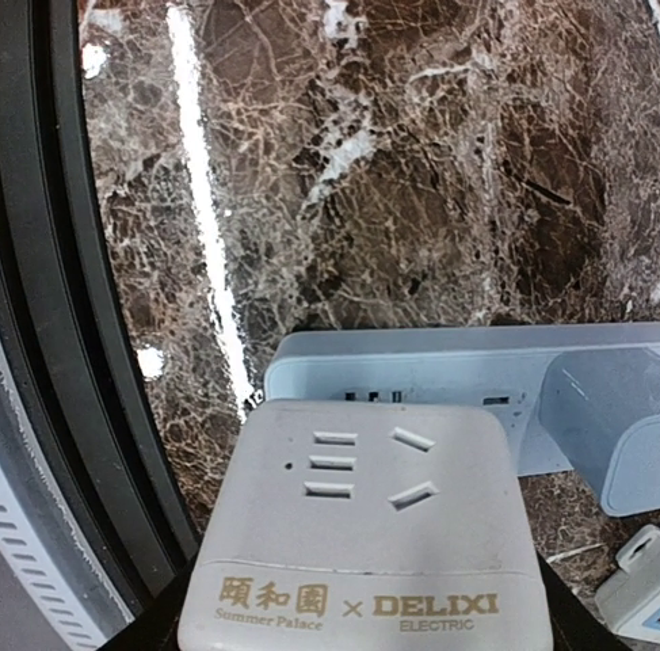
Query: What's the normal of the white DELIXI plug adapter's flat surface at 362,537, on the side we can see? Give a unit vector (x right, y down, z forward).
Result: [-0.02, -0.85, -0.53]
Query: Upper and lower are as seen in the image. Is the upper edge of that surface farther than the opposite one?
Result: Yes.
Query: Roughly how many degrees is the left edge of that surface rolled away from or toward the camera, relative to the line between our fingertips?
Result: 2 degrees toward.
